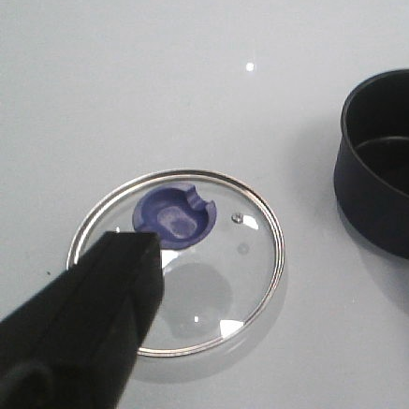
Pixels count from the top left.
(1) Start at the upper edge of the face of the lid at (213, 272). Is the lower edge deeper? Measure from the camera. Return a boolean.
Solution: False
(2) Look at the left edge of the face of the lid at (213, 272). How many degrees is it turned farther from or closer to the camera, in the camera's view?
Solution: Farther by 4°
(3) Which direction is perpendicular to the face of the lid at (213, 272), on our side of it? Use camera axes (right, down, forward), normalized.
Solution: (-0.07, -0.60, -0.80)
